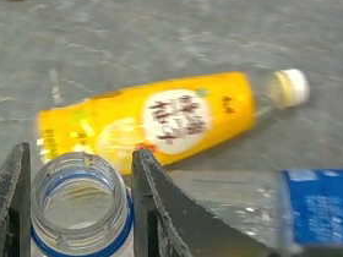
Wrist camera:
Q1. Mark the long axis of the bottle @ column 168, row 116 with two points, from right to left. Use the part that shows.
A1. column 309, row 88 and column 37, row 143

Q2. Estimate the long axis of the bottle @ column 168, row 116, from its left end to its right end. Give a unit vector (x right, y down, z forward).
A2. (0.95, -0.20, 0.22)

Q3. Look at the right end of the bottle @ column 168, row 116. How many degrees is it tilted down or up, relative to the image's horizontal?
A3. up by 11 deg

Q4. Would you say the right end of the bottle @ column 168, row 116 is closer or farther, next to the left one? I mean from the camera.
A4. farther

